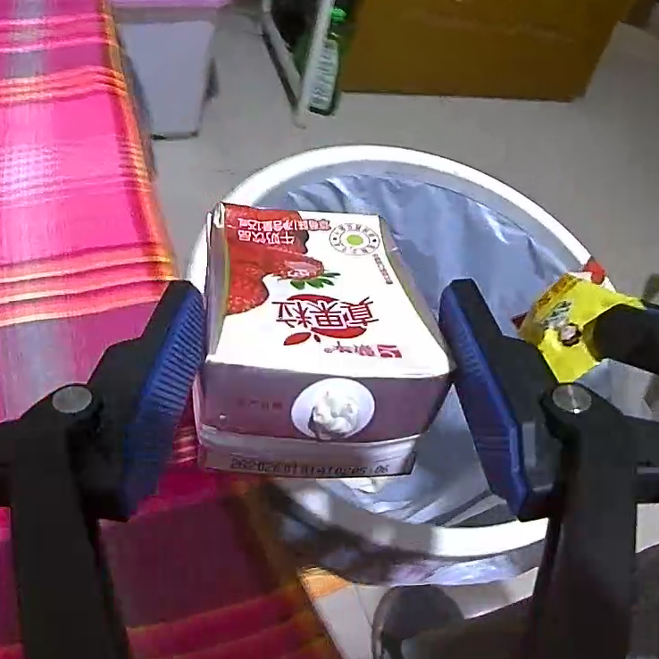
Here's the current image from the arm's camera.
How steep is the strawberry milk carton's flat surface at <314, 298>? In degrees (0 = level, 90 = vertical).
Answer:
16°.
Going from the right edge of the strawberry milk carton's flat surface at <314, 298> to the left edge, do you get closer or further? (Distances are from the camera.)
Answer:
Closer.
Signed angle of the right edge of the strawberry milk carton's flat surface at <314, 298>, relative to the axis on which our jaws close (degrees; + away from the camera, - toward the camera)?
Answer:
8
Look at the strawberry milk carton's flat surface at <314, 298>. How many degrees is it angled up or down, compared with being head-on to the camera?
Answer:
Up by 52°.
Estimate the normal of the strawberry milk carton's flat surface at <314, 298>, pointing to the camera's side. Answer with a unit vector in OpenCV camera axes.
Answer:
(0.16, -0.75, -0.65)
